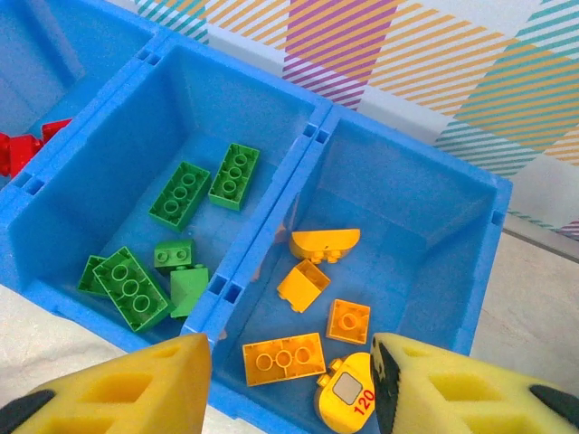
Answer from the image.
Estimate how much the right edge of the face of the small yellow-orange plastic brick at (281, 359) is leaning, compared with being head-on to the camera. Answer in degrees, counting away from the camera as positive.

2

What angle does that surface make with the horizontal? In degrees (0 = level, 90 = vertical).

5°.

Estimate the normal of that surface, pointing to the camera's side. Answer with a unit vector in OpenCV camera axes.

[0.06, -0.45, -0.89]

